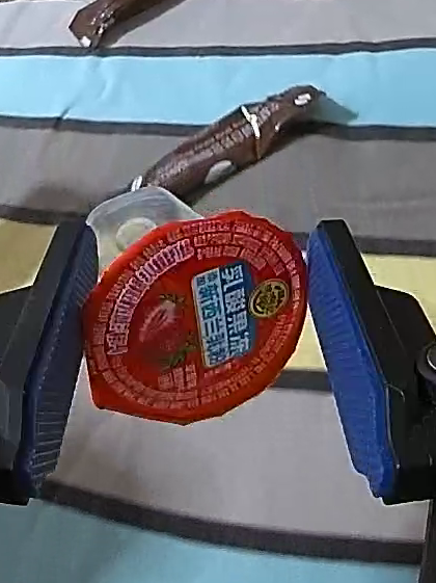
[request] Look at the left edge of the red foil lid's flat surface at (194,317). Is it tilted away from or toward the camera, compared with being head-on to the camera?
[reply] toward
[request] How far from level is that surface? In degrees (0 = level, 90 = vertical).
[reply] 59°
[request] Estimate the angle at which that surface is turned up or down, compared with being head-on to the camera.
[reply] 23° down
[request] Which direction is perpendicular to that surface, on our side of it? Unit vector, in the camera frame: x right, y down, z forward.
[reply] (0.37, 0.34, -0.87)
